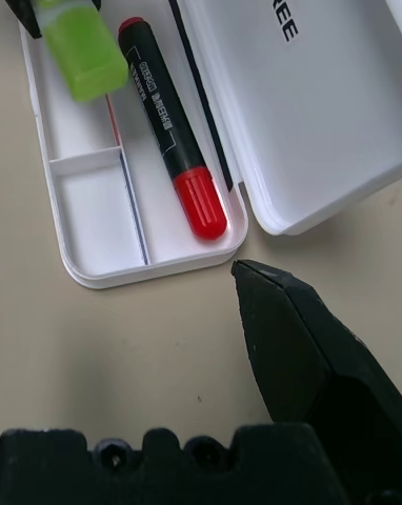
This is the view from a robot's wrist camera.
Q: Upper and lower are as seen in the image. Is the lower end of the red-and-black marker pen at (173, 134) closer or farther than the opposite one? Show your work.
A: Ends: lower (215, 239); upper (127, 20)
Axis, upper to lower (right, down, forward): (0.34, 0.93, -0.16)
Result: Closer
